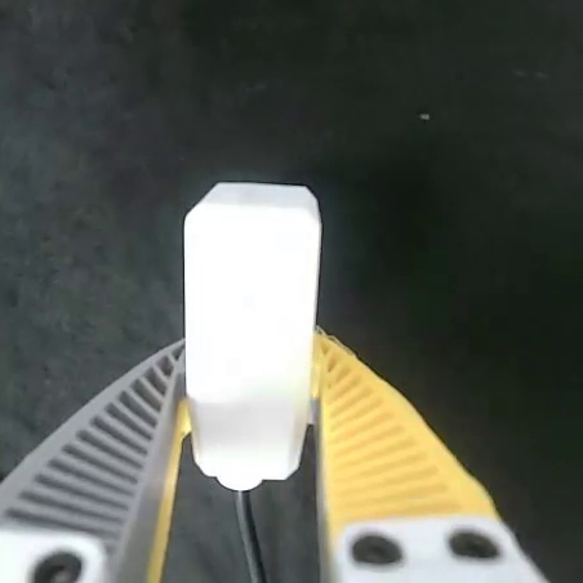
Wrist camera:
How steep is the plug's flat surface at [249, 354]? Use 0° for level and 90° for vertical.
6°
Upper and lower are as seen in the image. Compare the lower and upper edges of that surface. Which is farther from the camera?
the lower edge
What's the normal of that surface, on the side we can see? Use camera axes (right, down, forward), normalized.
x=0.00, y=0.37, z=-0.93
